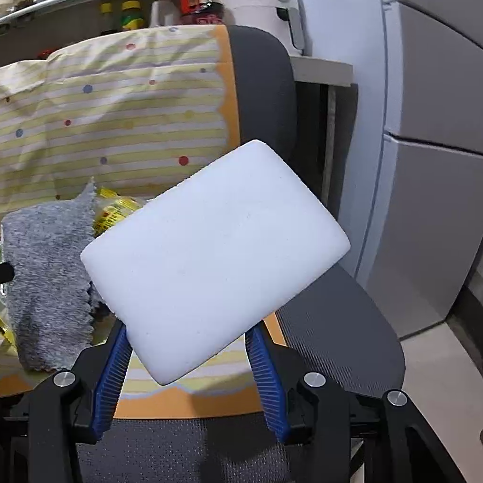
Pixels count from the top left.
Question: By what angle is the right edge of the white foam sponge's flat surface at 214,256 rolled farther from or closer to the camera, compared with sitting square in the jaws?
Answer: 4° closer to the camera

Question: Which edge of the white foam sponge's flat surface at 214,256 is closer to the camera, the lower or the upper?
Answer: the lower edge

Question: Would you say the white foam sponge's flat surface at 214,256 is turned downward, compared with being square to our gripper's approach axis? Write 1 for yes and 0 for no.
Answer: 0

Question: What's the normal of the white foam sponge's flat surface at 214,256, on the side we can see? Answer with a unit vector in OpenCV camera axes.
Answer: (0.10, -0.32, -0.94)

